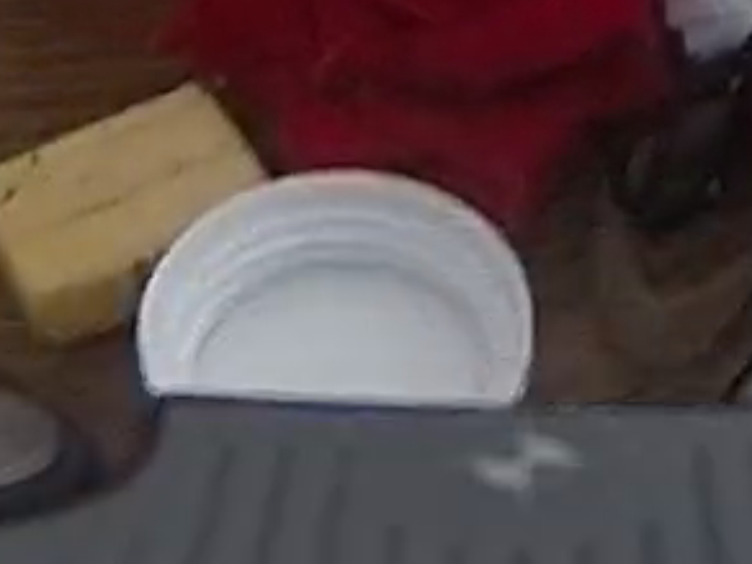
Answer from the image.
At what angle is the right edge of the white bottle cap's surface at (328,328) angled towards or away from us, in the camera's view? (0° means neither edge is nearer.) Away by 1 deg
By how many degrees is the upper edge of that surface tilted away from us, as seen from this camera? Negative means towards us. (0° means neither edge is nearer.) 30
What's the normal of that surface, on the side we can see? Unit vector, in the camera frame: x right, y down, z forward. [0.03, -0.52, -0.85]
